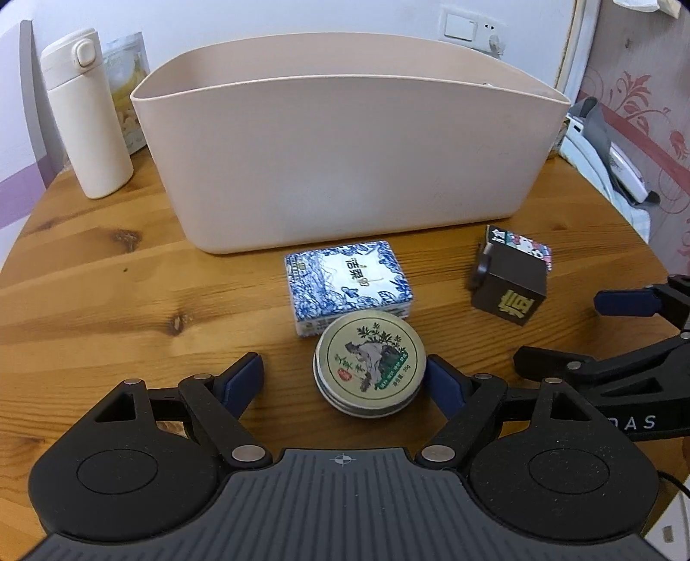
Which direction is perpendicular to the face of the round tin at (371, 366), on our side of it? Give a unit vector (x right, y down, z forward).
[0.05, -0.55, -0.83]
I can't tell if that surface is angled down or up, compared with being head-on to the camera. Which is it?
up
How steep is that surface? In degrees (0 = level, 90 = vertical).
6 deg
